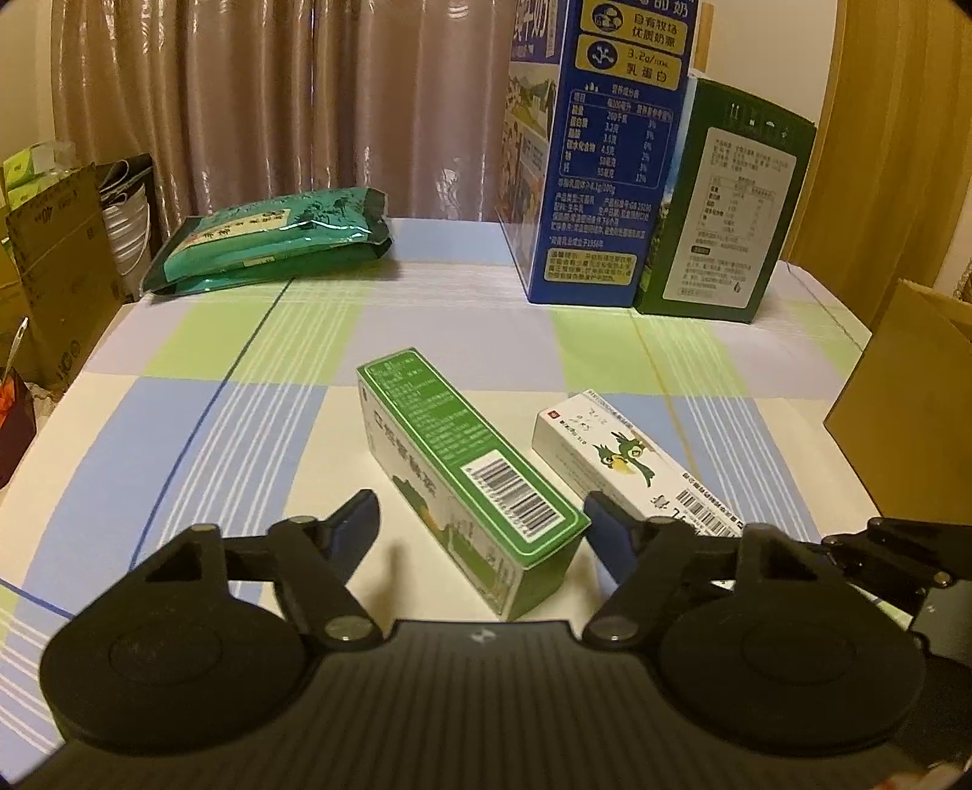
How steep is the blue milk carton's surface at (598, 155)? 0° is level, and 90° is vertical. 89°.
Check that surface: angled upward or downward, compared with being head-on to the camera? Downward.
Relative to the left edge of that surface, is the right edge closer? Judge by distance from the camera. No.
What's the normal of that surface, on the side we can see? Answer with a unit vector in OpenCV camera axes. x=0.10, y=0.67, z=-0.74
